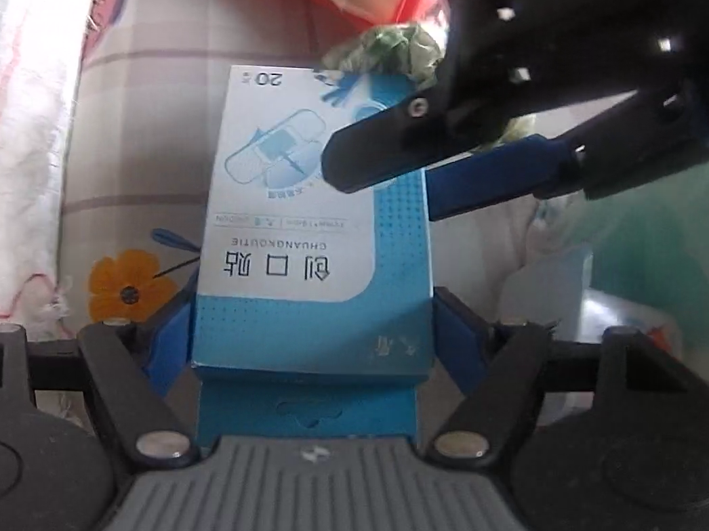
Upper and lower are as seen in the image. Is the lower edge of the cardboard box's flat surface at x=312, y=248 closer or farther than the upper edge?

closer

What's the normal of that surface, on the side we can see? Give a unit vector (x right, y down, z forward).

x=0.12, y=-0.35, z=-0.93

